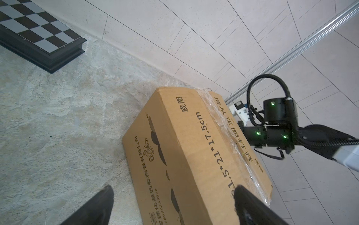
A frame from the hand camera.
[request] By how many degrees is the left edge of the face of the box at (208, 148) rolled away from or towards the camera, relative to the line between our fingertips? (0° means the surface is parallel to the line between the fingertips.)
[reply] 30° towards
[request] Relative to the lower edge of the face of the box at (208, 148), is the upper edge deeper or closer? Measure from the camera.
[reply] deeper
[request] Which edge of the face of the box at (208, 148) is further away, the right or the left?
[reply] right
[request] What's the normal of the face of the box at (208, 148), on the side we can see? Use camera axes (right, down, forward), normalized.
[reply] x=0.53, y=-0.52, z=-0.66
